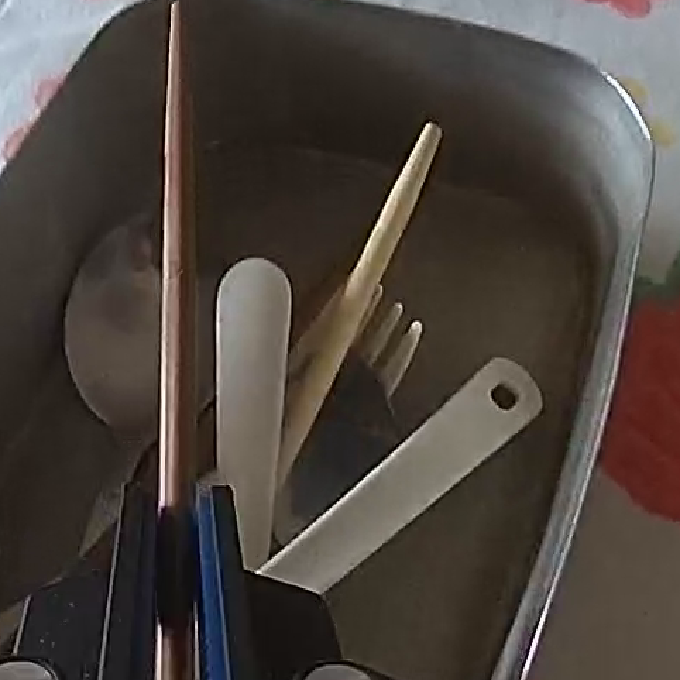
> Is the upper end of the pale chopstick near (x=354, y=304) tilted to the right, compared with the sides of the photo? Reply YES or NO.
YES
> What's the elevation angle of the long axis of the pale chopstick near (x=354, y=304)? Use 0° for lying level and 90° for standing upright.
10°
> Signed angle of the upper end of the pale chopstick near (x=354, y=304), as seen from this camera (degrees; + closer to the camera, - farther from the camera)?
-18
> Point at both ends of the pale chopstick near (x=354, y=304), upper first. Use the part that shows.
(x=435, y=124) and (x=267, y=481)
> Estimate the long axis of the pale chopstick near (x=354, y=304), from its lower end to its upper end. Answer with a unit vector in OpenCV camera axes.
(0.42, -0.87, 0.24)
